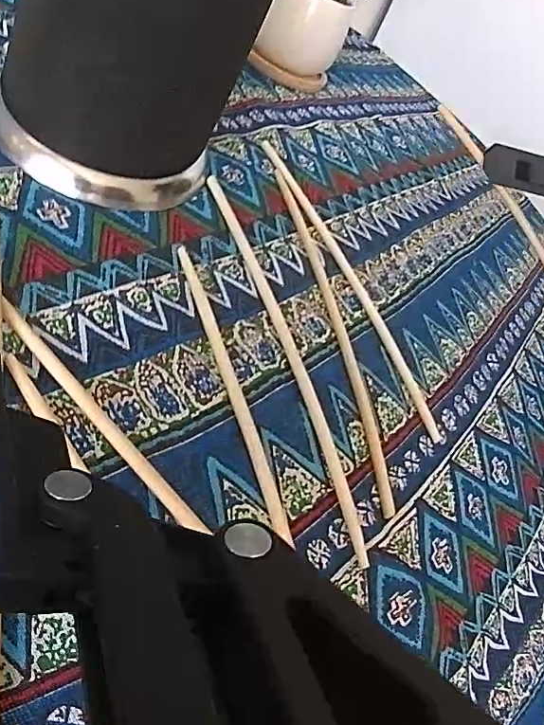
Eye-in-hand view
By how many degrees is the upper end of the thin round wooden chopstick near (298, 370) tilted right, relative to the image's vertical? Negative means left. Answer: -22
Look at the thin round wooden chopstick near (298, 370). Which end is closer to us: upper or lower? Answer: lower
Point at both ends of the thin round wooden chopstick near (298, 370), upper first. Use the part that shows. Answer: (208, 177) and (365, 569)
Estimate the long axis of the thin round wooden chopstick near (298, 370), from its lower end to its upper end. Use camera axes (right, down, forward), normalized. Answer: (-0.37, -0.85, 0.37)
